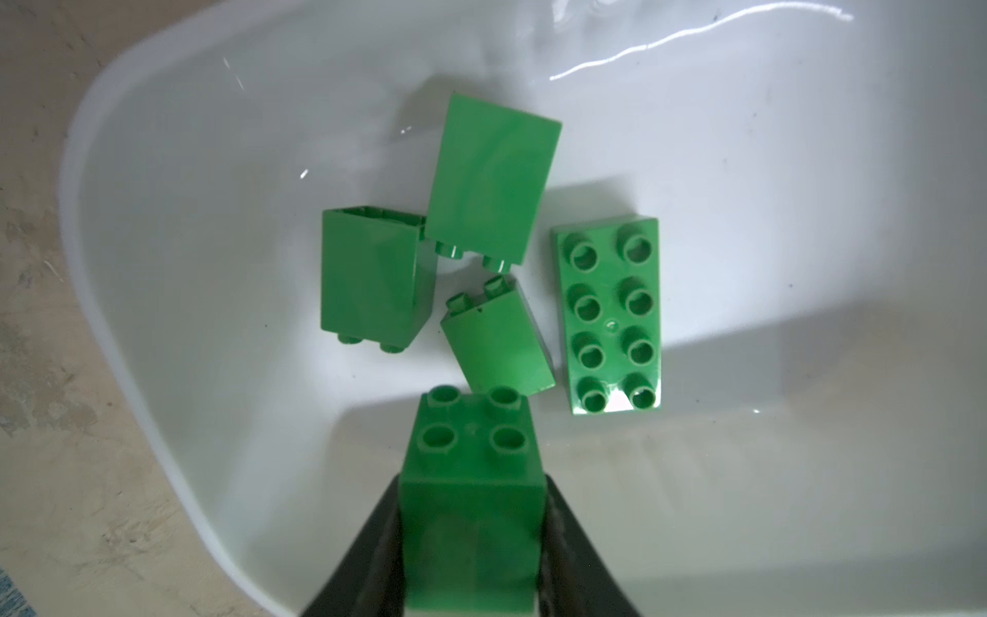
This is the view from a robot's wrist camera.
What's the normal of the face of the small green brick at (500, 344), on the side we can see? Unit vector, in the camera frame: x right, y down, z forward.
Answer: (-0.10, 0.29, -0.95)
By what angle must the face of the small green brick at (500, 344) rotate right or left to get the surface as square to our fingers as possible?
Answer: turn it 10° right
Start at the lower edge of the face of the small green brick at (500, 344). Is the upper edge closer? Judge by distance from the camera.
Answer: yes
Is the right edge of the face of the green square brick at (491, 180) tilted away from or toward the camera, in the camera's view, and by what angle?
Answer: 4° toward the camera
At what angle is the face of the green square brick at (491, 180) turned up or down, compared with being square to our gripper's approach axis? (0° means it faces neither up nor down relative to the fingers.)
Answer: 8° up
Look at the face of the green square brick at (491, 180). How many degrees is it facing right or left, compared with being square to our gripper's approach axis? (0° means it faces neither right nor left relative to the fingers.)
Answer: 7° left
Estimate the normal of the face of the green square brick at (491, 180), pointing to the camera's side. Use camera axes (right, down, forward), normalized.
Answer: (-0.06, 0.34, -0.94)
